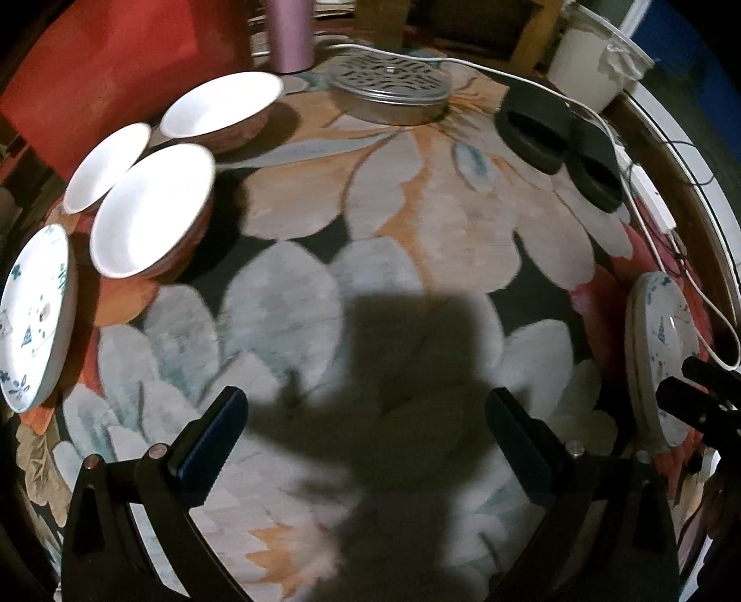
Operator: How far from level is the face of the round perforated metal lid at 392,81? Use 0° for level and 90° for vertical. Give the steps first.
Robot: Normal (right, down, forward): (0.11, -0.34, -0.94)
Up: (0.11, -0.33, -0.94)
Result: 0°
